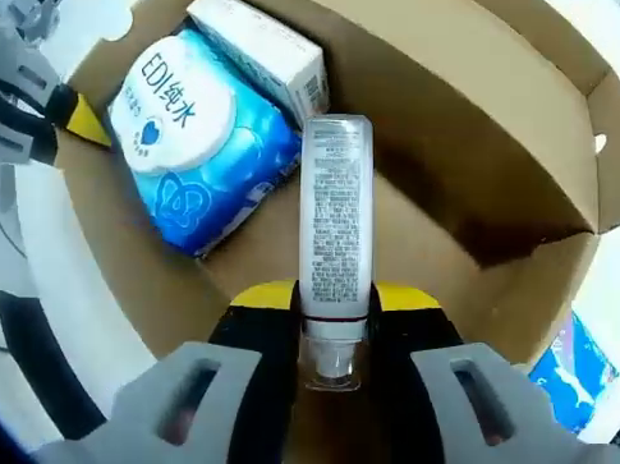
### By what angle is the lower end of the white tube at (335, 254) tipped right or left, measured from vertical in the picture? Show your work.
Ends: lower (331, 390); upper (338, 115)
Result: 2 degrees left

